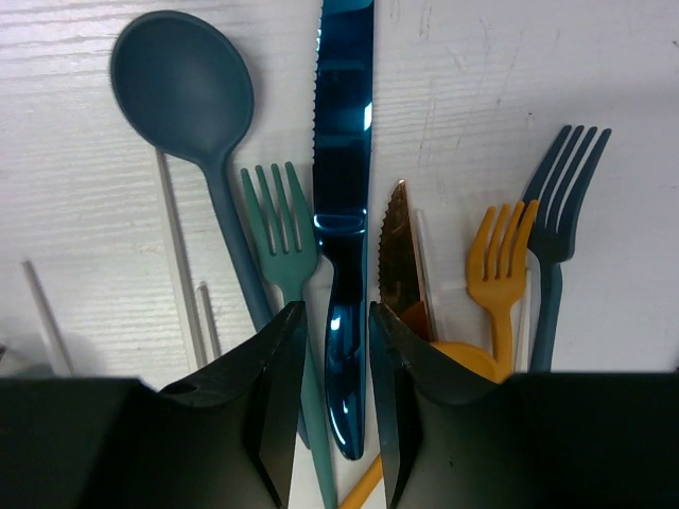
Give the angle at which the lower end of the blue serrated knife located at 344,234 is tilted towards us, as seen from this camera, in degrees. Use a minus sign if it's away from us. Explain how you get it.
Ends: lower 348,458; upper 340,0
Axis, upper to lower (right, down, forward): [0.02, 0.94, 0.34]
Result: -22
